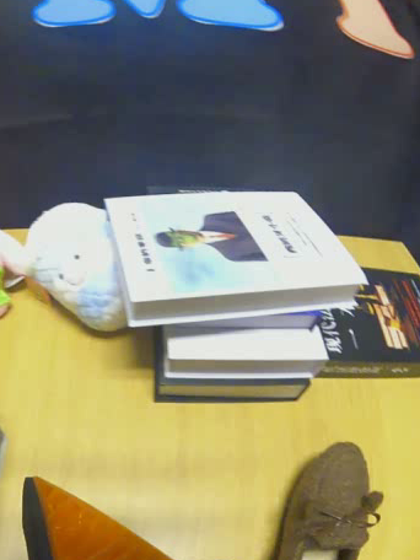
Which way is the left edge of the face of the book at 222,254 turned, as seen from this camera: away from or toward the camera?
toward
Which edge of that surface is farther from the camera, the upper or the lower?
upper
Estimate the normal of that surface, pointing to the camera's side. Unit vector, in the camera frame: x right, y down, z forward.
[0.15, -0.73, -0.67]
